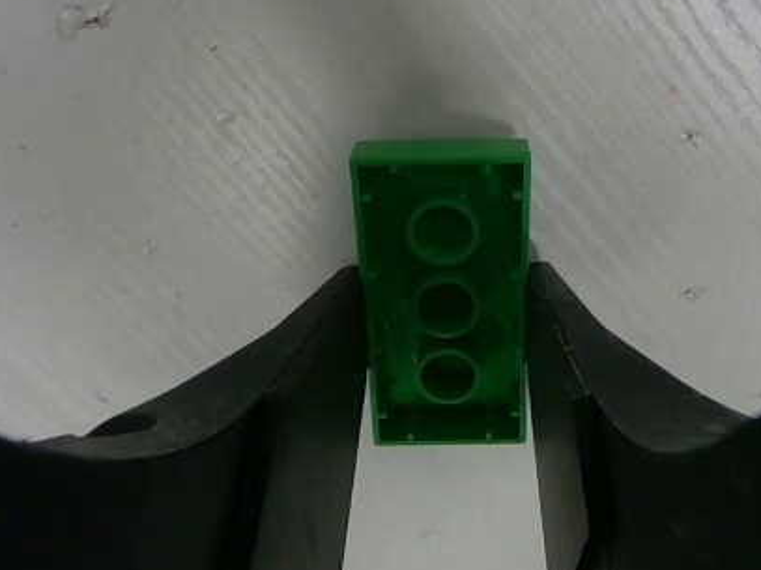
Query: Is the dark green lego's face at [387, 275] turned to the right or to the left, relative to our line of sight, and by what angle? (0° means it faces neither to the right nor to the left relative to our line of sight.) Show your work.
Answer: Normal (right, down, forward): (-0.09, 0.50, -0.86)
Result: to the left by 5°
